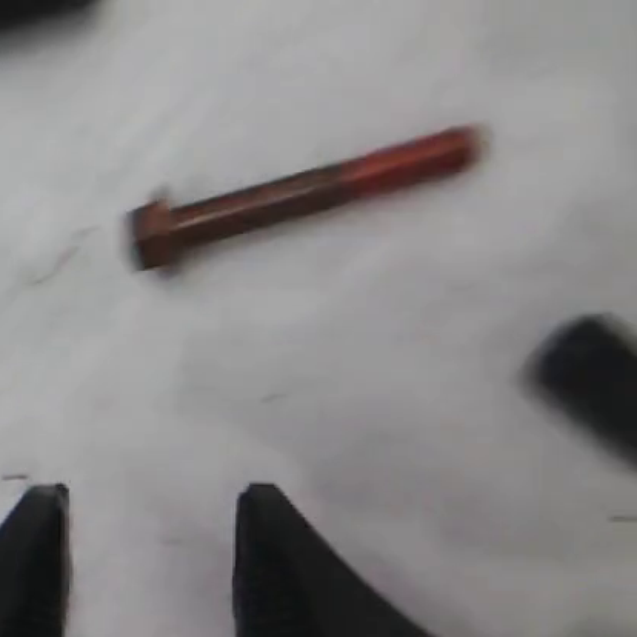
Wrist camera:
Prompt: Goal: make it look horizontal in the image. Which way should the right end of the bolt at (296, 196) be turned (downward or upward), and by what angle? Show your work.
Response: Ends: right (482, 143); left (131, 244)
Result: turn it 16 degrees downward

